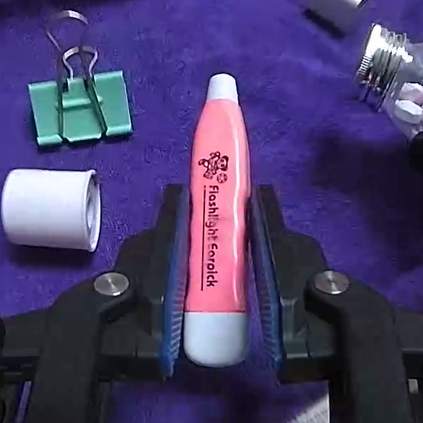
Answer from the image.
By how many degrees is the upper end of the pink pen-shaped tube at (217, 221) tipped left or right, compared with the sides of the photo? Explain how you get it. Ends: upper (221, 74); lower (214, 366)
Result: 1° right
